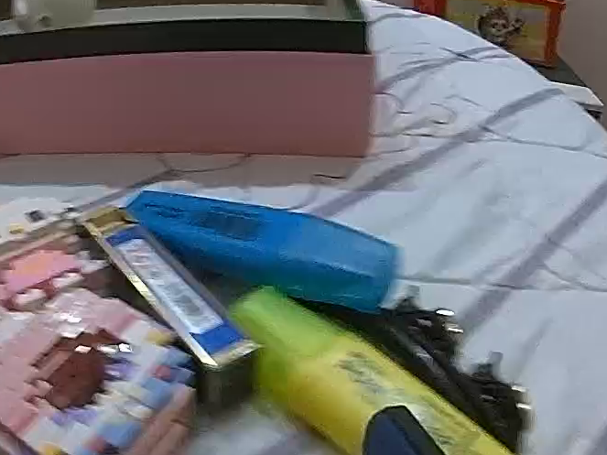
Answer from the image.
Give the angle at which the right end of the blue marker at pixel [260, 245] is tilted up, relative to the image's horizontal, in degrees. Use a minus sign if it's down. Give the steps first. Ends: right [393, 284]; left [125, 208]
Result: -16
